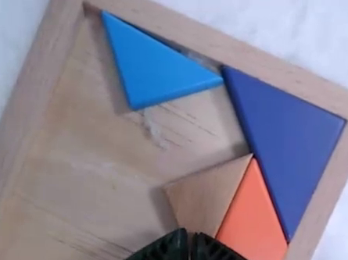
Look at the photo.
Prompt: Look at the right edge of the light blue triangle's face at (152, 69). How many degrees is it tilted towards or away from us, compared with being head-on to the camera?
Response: 5° towards us

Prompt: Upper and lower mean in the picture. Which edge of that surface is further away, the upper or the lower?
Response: the upper edge

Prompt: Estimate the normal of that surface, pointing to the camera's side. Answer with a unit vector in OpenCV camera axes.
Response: (-0.02, -0.09, -1.00)

